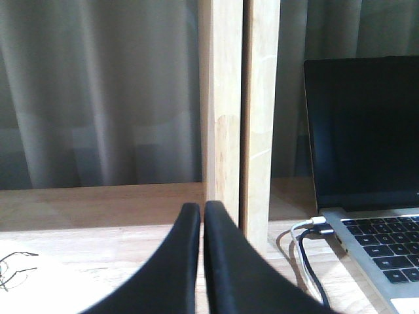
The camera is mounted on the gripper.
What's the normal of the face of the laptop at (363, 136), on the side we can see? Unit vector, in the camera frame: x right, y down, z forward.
[0.06, -0.06, -1.00]
